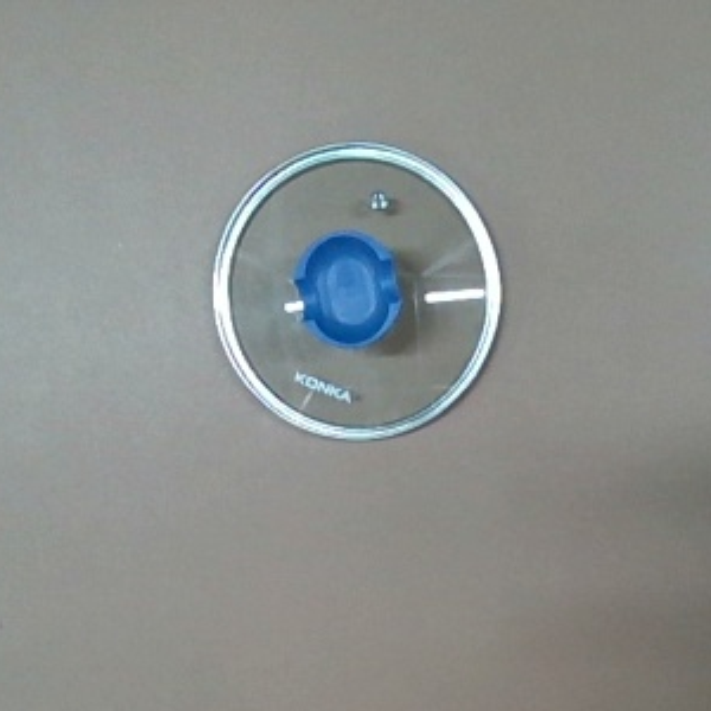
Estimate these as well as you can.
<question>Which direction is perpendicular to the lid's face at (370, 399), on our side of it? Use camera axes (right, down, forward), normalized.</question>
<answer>x=-0.10, y=-0.02, z=-0.99</answer>
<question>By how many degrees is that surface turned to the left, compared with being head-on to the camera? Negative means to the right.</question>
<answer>5</answer>
